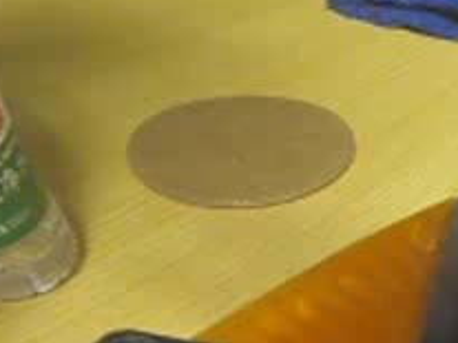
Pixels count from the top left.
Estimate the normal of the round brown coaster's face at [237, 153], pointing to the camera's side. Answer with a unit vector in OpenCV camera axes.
(-0.17, -0.78, -0.60)

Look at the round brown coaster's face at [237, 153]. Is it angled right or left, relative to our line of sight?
left

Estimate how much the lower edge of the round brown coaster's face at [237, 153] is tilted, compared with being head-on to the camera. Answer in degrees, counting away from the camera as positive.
-54

